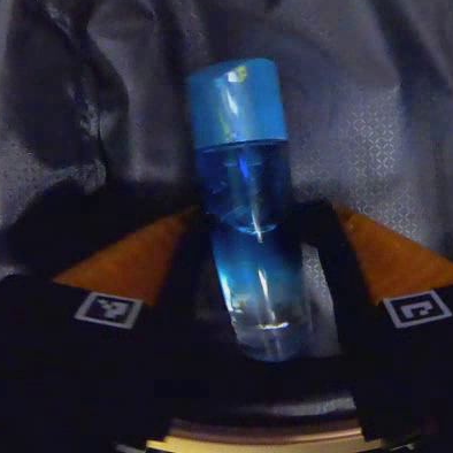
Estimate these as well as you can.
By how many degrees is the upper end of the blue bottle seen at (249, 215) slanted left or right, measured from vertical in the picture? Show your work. Ends: upper (226, 61); lower (280, 361)
Result: Left by 10 degrees
